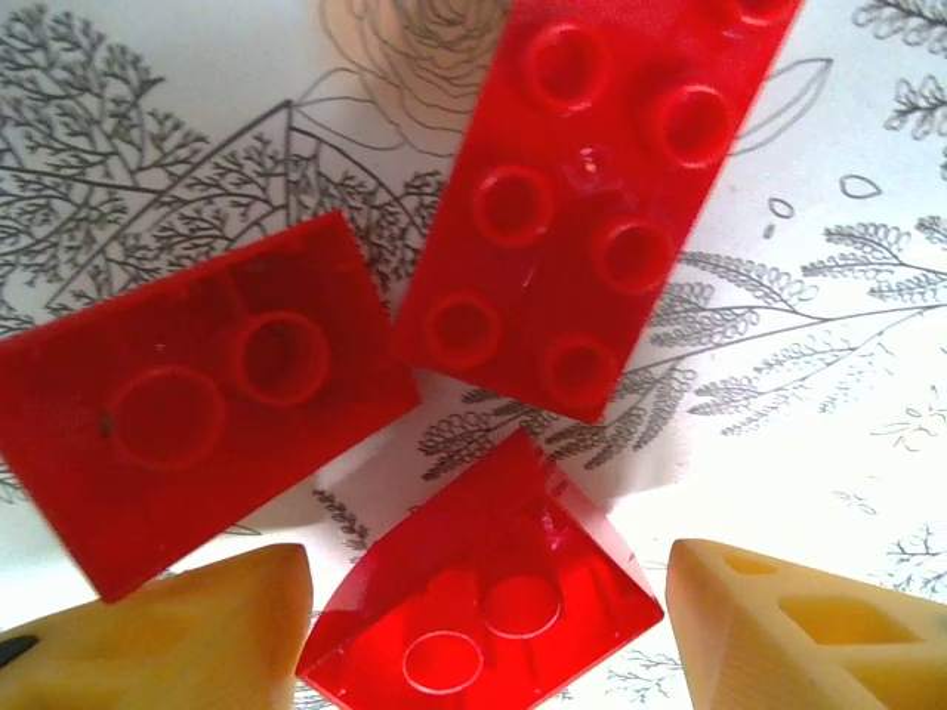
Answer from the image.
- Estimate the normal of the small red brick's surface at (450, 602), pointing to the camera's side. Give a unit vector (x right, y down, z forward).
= [0.08, 0.24, -0.97]
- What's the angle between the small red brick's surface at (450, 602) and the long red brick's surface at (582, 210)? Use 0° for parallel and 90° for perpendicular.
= 5 degrees
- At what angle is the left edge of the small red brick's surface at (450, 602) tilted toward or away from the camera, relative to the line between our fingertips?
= 6 degrees toward
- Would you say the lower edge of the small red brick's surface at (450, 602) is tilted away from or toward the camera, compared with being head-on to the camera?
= away
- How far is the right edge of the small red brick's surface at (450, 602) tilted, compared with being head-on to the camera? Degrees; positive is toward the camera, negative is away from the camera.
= -4
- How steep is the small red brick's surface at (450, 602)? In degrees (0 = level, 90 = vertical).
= 4 degrees
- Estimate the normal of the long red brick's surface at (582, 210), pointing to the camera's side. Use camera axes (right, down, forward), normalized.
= [0.06, 0.32, -0.95]
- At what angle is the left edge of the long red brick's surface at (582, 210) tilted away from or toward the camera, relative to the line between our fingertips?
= 4 degrees toward
